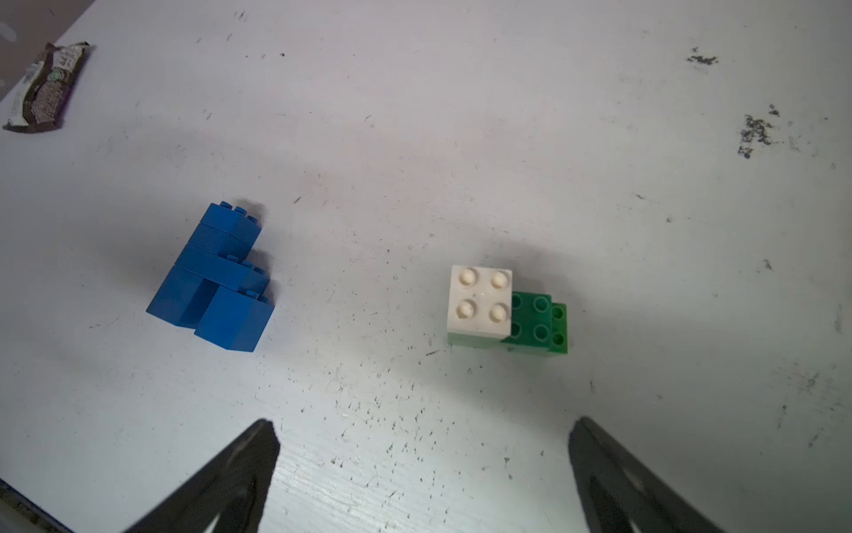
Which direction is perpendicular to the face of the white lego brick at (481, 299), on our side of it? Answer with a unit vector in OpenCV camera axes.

(-0.08, -0.30, -0.95)

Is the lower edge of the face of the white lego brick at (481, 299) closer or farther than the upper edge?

Closer

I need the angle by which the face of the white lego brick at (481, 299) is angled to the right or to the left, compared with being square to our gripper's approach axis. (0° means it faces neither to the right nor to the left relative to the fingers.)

7° to the left

